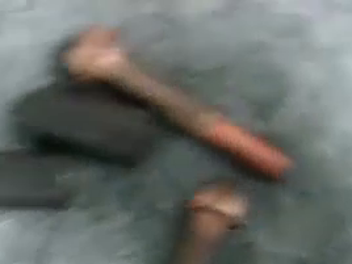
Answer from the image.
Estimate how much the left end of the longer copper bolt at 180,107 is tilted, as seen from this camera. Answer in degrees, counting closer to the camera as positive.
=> -2
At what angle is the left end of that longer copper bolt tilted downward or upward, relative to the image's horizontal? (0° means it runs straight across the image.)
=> Up by 32 degrees
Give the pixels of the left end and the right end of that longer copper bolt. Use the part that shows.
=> 70,38 and 285,173
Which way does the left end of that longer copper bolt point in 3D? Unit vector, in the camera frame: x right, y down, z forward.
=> [-0.86, -0.52, 0.03]
